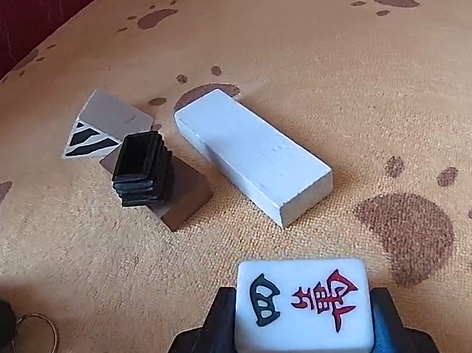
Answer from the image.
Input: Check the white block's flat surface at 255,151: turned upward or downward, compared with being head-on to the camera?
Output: Up
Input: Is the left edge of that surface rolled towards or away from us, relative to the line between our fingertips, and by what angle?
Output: Away by 6 degrees
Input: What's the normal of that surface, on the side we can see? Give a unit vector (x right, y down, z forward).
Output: (-0.23, -0.66, -0.72)
